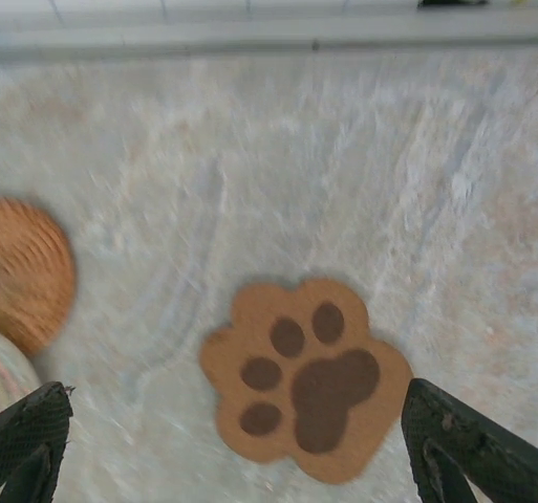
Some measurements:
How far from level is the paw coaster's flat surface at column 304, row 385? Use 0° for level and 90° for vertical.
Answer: 0°
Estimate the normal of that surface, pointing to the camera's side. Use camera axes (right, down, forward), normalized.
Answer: [0.06, -0.11, -0.99]
